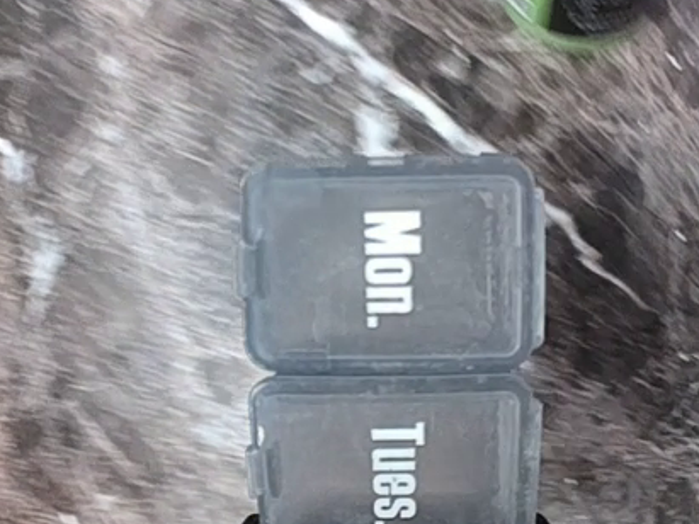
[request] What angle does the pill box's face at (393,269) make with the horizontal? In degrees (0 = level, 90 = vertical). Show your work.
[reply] Normal (right, down, forward): (-0.10, 0.04, -0.99)
Up: (-0.23, -0.04, -0.97)
Result: 9 degrees
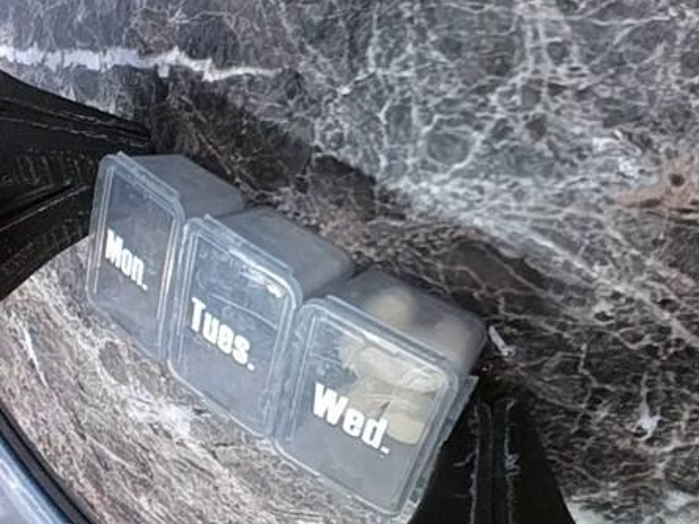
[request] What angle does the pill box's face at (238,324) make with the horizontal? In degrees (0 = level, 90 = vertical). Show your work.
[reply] Normal (right, down, forward): (-0.48, 0.25, -0.84)
Up: (-0.53, 0.28, -0.80)
Result: 4 degrees
